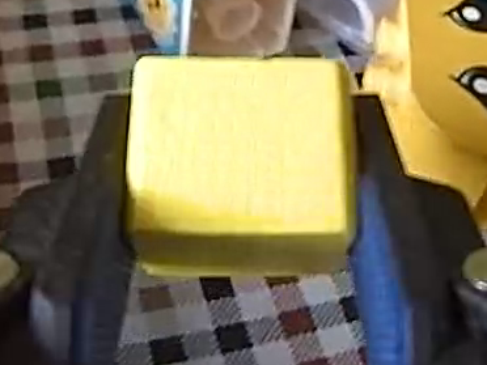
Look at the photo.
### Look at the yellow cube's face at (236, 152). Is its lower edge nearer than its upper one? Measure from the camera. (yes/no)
Yes

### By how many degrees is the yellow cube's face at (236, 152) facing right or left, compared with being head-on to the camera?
2° left

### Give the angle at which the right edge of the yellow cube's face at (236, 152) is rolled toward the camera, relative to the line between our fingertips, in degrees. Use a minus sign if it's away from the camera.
2

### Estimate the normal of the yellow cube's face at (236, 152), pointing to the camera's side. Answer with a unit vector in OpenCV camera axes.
(-0.02, -0.28, -0.96)

